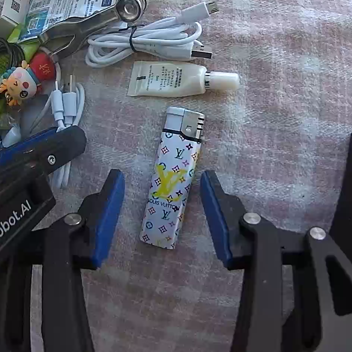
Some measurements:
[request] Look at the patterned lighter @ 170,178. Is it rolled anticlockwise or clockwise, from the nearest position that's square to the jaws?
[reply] clockwise
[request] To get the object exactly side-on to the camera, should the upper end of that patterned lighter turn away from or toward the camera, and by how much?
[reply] turn it away from the camera by 8 degrees
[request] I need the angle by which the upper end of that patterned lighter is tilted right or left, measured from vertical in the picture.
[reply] right by 13 degrees
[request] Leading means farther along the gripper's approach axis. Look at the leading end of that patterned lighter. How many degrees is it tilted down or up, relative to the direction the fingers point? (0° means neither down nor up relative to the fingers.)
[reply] up by 68 degrees
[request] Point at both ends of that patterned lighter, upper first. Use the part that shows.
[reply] 186,108 and 154,246
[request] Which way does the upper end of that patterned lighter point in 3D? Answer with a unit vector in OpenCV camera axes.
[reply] [0.22, -0.97, -0.11]
